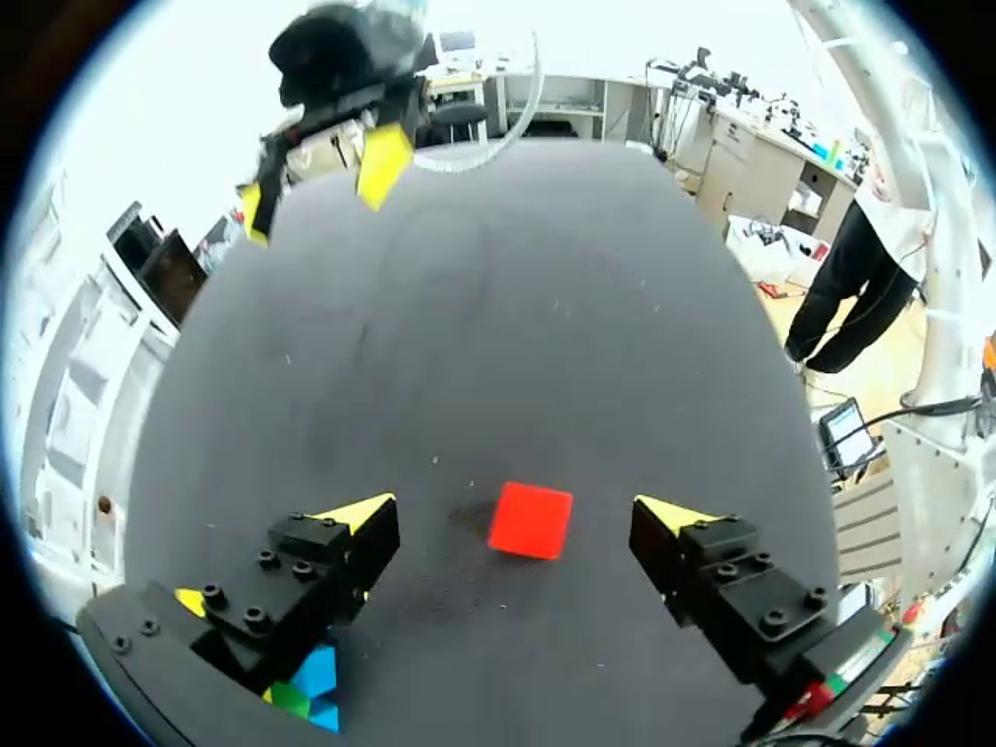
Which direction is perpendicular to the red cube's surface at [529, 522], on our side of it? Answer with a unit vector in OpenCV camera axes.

(-0.06, -0.53, -0.85)

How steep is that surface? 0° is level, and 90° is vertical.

2 degrees

